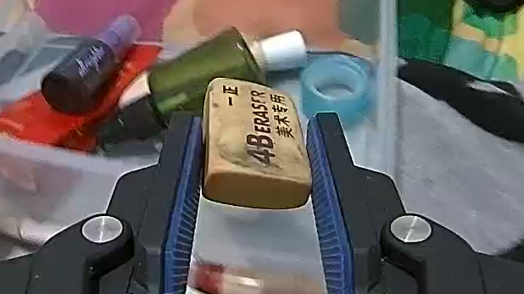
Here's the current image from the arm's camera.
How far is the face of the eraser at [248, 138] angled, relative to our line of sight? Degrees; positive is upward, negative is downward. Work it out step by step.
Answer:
Normal (right, down, forward): (0.18, -0.60, -0.78)
Result: 38
